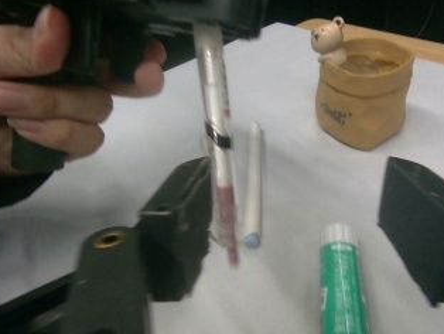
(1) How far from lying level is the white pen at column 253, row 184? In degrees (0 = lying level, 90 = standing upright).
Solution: 1 degree
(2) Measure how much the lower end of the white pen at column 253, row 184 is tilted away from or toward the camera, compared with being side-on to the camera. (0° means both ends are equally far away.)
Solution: toward the camera by 47 degrees
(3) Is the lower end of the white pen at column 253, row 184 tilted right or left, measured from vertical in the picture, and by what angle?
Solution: left by 2 degrees
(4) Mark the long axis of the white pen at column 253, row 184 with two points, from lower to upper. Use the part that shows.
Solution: column 251, row 248 and column 256, row 122
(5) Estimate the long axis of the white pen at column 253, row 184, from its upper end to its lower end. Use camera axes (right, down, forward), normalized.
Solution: (-0.10, 0.67, -0.74)
